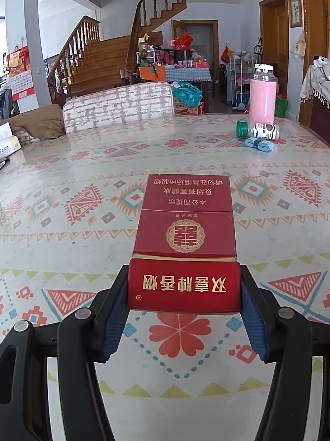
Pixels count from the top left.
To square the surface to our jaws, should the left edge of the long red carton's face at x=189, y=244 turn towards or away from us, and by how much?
turn it away from us by 1 degree
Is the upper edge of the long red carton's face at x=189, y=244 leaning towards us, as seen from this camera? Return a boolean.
false
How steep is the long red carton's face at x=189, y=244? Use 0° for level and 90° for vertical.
14 degrees
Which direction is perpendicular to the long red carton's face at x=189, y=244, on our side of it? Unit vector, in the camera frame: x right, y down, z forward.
[-0.04, -0.57, -0.82]
